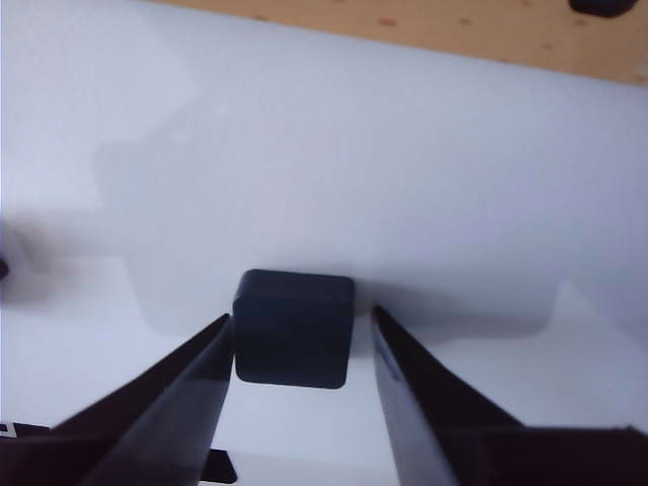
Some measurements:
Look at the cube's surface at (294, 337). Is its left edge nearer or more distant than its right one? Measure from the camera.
More distant.
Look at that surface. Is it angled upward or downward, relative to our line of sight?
Down.
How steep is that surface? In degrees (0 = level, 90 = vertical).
6°.
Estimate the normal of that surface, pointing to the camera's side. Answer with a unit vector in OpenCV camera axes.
(-0.08, 0.42, -0.91)
